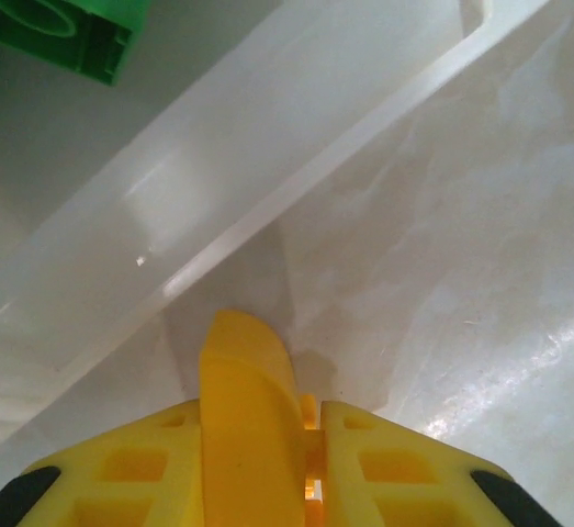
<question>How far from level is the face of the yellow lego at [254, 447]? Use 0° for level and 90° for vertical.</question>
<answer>12 degrees.</answer>
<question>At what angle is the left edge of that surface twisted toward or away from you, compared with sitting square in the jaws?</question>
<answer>Toward me by 1 degree.</answer>
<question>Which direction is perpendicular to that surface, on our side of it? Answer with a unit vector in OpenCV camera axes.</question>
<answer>x=0.07, y=-0.04, z=-1.00</answer>
